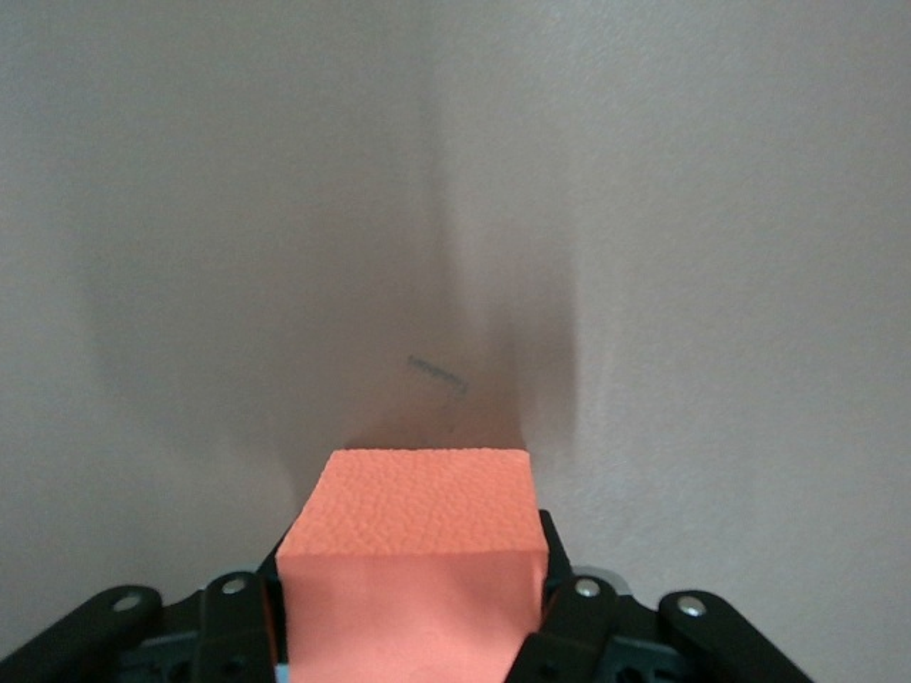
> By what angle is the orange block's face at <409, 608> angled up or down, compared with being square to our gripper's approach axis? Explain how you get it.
Normal (right, down, forward): x=0.02, y=0.18, z=-0.98
Fingers: x=0.01, y=-0.08, z=1.00
Result: 6° down.
